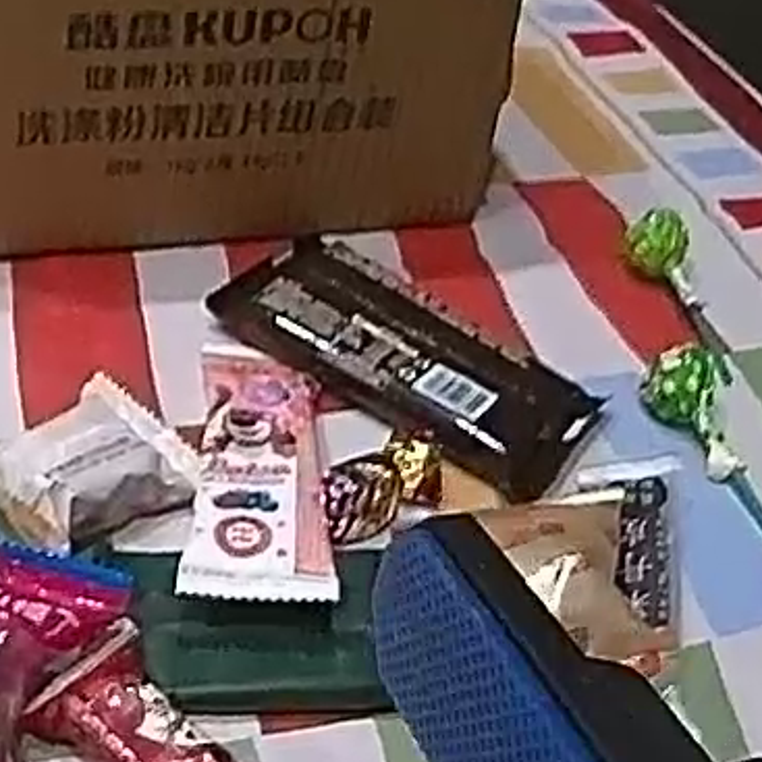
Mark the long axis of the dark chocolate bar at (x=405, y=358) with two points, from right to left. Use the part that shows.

(x=578, y=458) and (x=229, y=260)

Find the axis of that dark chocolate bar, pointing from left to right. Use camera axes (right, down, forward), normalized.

x=0.83, y=0.48, z=-0.28

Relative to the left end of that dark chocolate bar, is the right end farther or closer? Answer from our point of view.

closer

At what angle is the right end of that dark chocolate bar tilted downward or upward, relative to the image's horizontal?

down by 30 degrees

